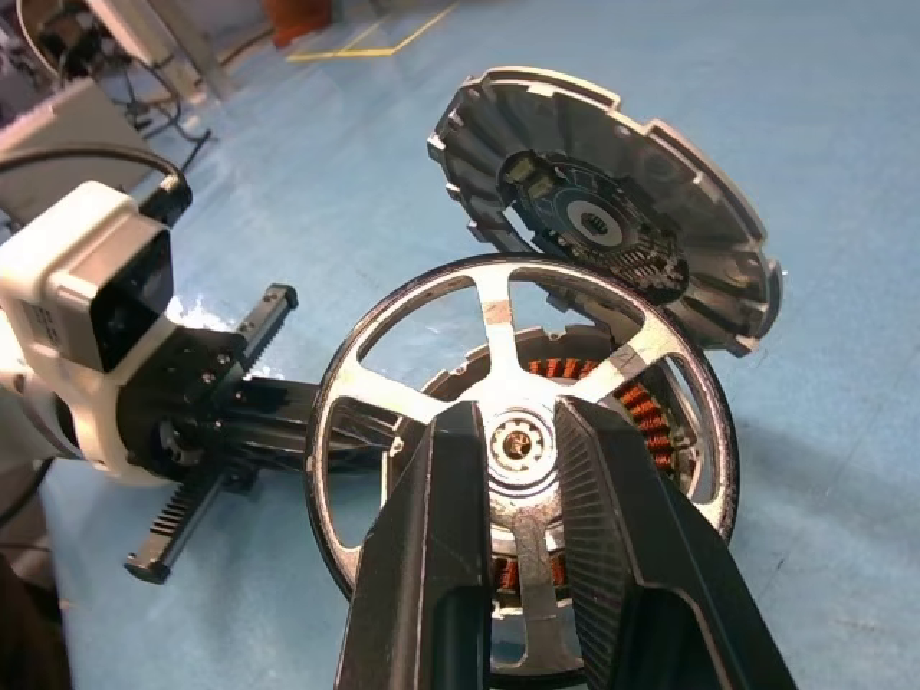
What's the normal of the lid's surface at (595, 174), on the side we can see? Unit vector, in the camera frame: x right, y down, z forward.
x=-0.61, y=0.76, z=-0.20
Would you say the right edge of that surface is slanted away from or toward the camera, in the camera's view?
Toward the camera.
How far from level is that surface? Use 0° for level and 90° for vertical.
82°.
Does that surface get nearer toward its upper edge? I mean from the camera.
Yes.
